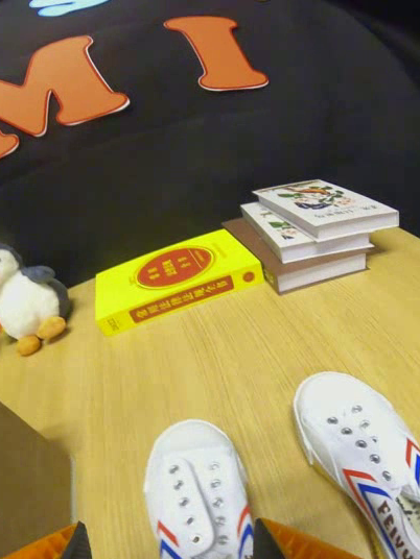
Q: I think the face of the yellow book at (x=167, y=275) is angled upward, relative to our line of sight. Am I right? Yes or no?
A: Yes
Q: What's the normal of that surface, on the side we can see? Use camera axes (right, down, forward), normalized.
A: [-0.24, -0.83, -0.50]
